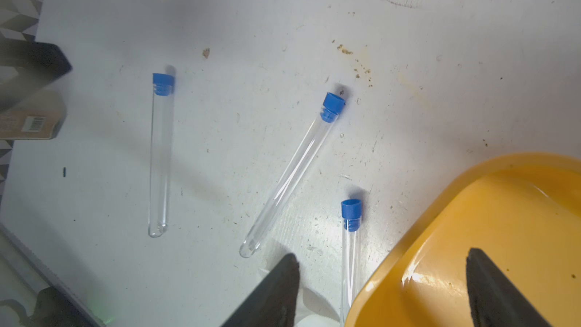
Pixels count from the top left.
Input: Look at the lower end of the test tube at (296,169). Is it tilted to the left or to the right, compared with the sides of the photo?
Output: to the left
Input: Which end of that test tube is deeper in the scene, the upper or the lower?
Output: the lower end
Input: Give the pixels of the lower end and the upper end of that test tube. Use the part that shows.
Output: (244,257) and (339,96)
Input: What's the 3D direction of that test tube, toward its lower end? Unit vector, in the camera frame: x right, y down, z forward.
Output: x=-0.46, y=0.77, z=0.44
